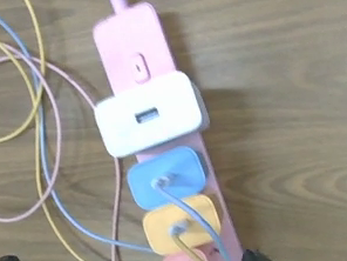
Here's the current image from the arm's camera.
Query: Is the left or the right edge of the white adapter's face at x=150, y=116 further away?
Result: Left.
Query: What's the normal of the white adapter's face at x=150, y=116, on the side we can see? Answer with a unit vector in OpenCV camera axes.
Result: (-0.20, 0.02, -0.98)
